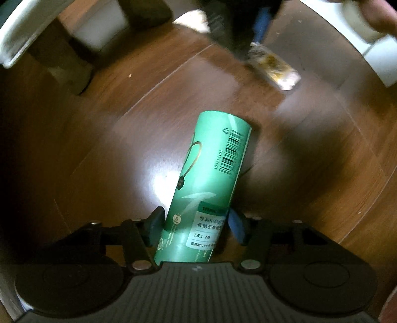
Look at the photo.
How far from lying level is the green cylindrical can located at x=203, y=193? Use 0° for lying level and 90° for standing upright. 4°
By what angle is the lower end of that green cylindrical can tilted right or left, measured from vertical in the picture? left by 19°
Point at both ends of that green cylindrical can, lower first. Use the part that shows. x=175, y=271 and x=228, y=113
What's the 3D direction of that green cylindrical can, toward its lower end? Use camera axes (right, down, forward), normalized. (-0.32, 0.94, -0.09)
